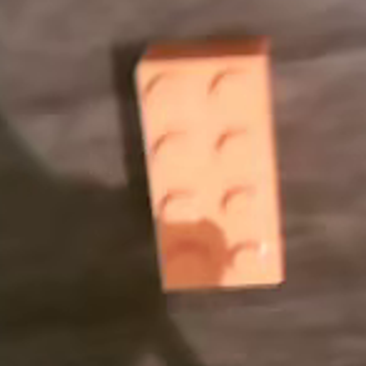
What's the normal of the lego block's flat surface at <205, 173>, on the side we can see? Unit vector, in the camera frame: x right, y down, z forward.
[-0.06, 0.33, -0.94]
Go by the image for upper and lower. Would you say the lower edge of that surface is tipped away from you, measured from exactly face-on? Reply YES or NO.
YES
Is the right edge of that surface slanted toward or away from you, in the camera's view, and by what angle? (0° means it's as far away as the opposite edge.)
2 degrees toward
